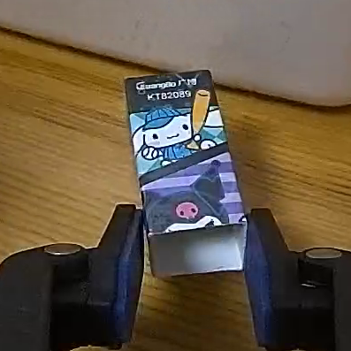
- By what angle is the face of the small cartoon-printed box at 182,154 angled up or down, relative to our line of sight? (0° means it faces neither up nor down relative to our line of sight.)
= Up by 37 degrees
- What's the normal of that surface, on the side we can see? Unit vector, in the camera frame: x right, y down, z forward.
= [-0.09, -0.58, -0.81]
